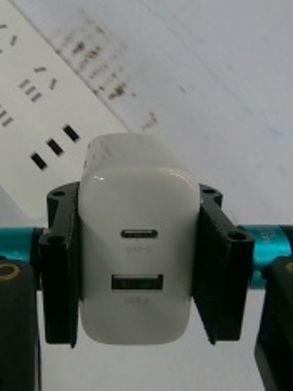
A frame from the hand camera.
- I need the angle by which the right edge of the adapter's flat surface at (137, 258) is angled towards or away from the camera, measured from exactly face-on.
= Away by 8°
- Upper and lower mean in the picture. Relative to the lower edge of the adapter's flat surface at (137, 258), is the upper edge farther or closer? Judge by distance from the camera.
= Closer
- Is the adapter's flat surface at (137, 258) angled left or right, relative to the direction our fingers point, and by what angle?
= 0°
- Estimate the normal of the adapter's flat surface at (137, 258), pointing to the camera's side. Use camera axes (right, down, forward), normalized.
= [0.15, 0.31, -0.94]
